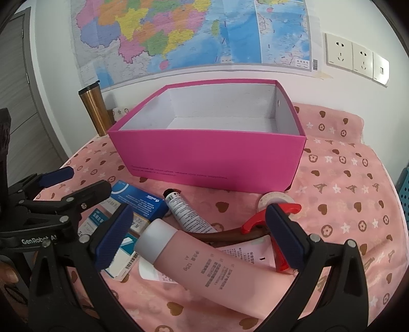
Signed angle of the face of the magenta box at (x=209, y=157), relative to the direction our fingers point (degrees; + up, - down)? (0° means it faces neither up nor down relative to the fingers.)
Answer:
-30
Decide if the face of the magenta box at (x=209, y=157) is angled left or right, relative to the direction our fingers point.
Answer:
left
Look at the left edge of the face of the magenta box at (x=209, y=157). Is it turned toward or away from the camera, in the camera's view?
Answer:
away
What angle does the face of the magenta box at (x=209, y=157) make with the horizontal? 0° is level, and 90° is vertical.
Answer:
88 degrees
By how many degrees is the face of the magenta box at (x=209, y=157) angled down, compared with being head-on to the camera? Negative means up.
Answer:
43
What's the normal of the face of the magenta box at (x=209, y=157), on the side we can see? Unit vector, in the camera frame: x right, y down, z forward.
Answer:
(-0.27, 0.69, -0.67)
